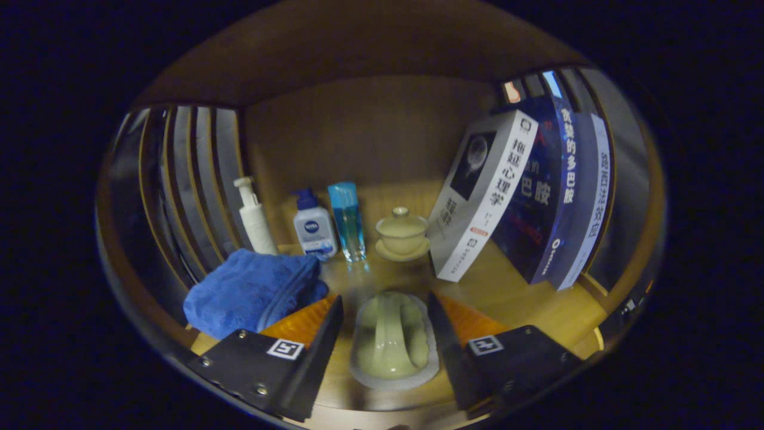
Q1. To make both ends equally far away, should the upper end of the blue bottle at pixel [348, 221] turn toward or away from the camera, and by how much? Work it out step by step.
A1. Ends: upper [341, 182]; lower [356, 261]
Axis, lower to upper (right, down, forward): x=-0.08, y=-0.92, z=-0.39
Result: turn it away from the camera by 25 degrees

